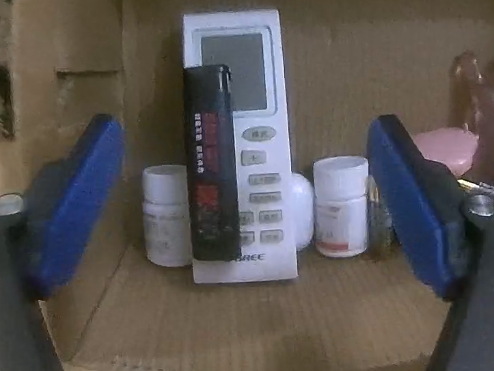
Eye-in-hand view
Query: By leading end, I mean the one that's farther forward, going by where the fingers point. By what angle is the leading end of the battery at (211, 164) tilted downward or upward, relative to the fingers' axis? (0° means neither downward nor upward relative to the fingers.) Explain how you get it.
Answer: Ends: upper (205, 65); lower (218, 261)
Axis, lower to upper (right, down, forward): [-0.07, -0.99, -0.08]
Fingers: [-0.01, -0.64, 0.77]
Result: up by 55°
